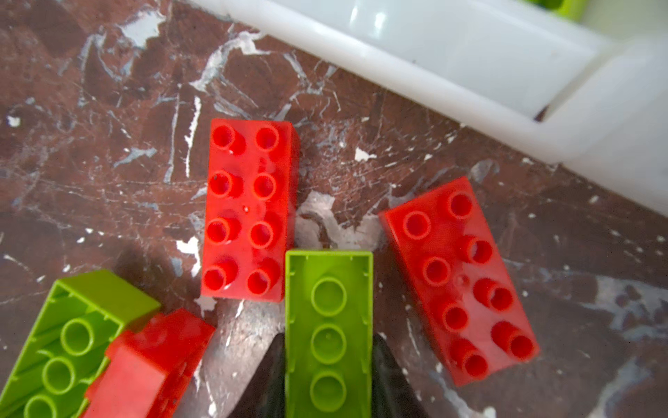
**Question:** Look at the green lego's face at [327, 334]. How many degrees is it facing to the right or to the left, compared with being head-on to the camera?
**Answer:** 3 deg left

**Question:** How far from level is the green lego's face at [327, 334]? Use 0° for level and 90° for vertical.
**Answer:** 3 deg

